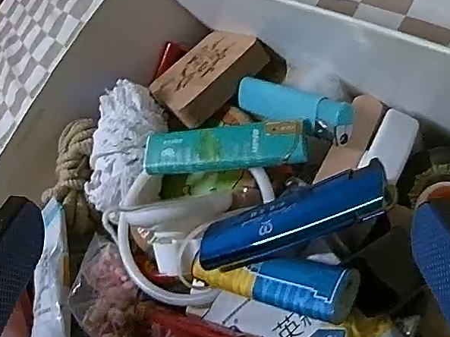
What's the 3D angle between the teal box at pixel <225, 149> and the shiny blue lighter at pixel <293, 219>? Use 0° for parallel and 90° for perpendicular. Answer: 22 degrees
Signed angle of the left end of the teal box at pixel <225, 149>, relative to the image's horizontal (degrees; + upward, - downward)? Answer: -6
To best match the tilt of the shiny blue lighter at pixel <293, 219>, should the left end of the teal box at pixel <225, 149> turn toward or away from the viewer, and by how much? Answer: turn it away from the viewer by 12 degrees
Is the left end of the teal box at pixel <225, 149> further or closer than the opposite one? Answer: further
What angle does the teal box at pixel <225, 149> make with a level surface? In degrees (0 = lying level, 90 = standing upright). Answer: 16 degrees
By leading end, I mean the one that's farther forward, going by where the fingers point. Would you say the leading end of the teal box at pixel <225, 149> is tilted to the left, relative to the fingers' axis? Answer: yes
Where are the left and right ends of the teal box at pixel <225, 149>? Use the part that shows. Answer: <143, 156> and <307, 140>
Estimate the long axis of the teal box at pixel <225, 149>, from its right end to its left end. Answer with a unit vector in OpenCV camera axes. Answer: x=-0.93, y=0.08, z=0.36
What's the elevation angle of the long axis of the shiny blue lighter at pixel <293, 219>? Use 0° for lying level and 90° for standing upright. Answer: 4 degrees
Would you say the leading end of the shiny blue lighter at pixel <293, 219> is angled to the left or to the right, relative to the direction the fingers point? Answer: to the left
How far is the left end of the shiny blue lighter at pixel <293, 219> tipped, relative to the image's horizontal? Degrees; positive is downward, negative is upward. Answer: 21
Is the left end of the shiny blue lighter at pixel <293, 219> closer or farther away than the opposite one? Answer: farther away
